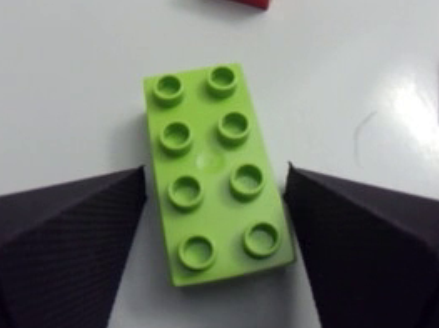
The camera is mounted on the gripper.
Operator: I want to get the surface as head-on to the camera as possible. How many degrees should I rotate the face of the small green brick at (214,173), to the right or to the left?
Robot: Turn it 2 degrees left
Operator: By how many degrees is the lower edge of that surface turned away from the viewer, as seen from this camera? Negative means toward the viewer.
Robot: -21
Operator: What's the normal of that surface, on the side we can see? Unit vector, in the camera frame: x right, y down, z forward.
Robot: (0.04, -0.39, -0.92)
